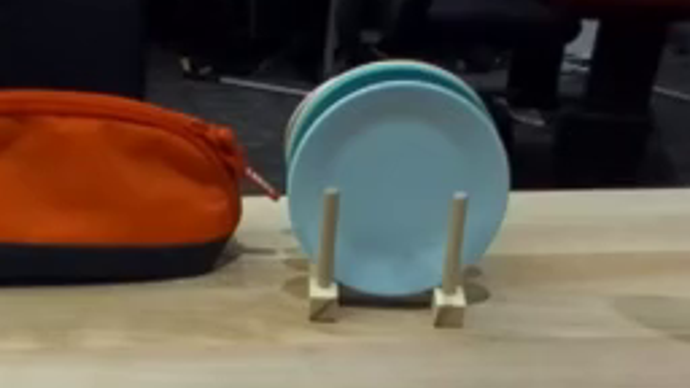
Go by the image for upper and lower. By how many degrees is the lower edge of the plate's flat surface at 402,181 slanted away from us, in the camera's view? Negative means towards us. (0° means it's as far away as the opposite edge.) 15
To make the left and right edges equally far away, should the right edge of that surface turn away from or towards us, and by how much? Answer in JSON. {"turn": "towards", "degrees": 6}
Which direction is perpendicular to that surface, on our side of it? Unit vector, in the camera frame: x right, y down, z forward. [0.05, 0.27, -0.96]
